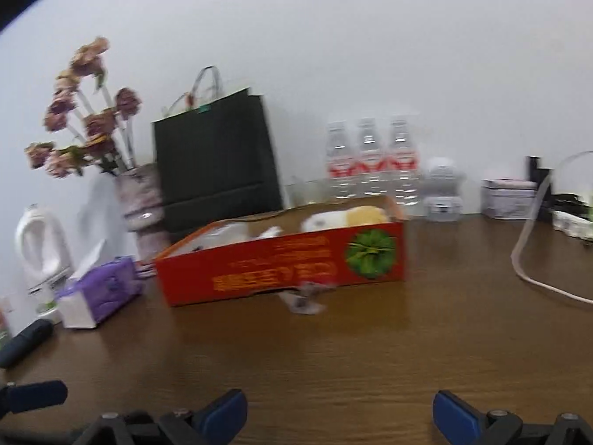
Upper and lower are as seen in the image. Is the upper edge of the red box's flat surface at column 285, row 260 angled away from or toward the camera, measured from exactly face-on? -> toward
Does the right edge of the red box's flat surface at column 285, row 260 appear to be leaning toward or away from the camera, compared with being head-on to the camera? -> toward
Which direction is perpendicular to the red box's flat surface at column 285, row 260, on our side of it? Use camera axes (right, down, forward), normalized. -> [-0.16, 0.25, -0.95]
